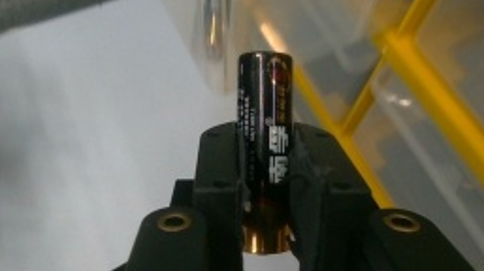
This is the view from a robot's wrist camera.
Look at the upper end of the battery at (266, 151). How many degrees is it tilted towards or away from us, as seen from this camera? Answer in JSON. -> {"direction": "towards", "degrees": 7}
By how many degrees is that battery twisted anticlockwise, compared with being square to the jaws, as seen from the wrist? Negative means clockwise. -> 1
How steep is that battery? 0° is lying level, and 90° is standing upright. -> 31 deg
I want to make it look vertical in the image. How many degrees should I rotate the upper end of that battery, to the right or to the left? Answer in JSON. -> {"turn": "none", "degrees": 0}
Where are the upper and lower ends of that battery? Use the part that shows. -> (266, 51) and (266, 252)
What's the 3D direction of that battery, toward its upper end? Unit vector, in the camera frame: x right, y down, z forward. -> x=-0.01, y=-1.00, z=-0.08
